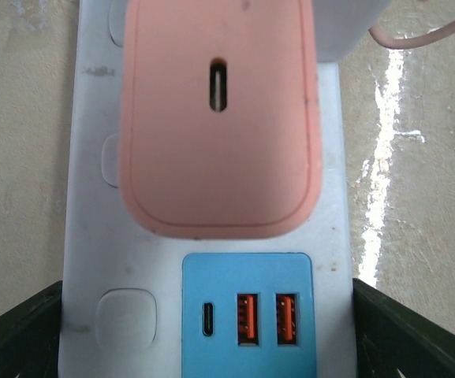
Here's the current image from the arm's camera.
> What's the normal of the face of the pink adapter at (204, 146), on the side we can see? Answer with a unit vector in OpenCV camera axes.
x=0.06, y=-0.06, z=-1.00
